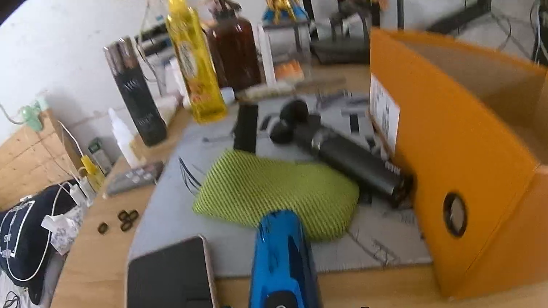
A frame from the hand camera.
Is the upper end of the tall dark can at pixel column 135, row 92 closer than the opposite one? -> Yes
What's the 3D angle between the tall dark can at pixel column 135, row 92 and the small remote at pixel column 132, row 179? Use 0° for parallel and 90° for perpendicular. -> 89 degrees
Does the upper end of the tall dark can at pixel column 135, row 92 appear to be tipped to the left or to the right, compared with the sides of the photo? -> To the left
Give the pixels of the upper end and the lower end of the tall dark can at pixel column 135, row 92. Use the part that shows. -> column 114, row 42 and column 158, row 143
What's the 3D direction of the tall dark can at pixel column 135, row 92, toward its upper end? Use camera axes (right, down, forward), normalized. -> x=-0.18, y=-0.81, z=-0.56
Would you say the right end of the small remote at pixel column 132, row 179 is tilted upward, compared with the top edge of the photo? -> Yes
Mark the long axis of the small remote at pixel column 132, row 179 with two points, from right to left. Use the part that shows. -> column 164, row 167 and column 101, row 192
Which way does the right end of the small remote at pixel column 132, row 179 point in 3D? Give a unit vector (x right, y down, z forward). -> x=0.98, y=-0.21, z=0.01
